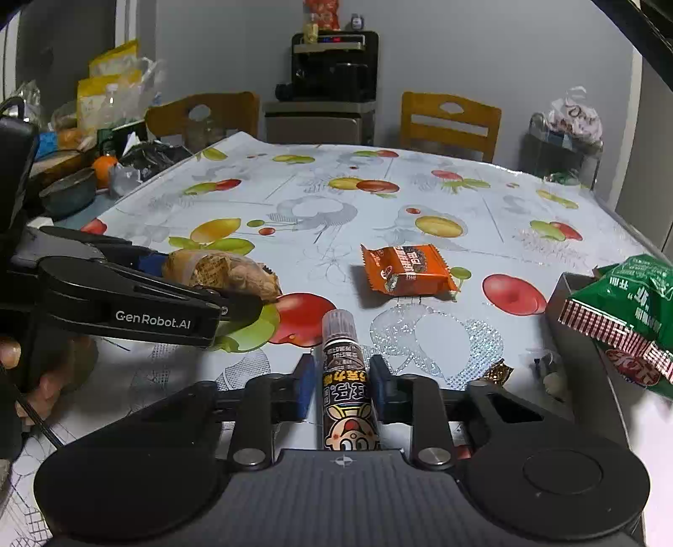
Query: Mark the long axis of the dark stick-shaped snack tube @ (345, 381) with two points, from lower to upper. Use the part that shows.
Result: (353, 453) and (337, 308)
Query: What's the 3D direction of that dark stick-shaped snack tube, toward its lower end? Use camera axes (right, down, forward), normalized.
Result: x=0.06, y=0.47, z=-0.88
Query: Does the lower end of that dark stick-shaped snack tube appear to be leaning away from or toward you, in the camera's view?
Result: Toward.
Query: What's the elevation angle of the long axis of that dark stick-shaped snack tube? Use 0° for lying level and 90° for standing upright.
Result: 6 degrees.
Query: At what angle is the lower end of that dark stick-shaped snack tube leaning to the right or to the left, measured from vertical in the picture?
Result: 6 degrees right.
